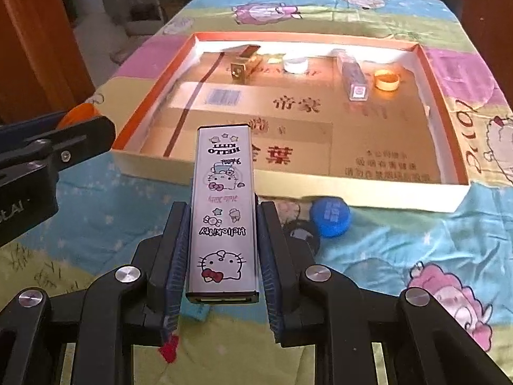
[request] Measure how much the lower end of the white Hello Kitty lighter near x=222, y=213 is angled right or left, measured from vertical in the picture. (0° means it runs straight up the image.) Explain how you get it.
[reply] Ends: lower x=221, y=303; upper x=222, y=124
Result: 0°
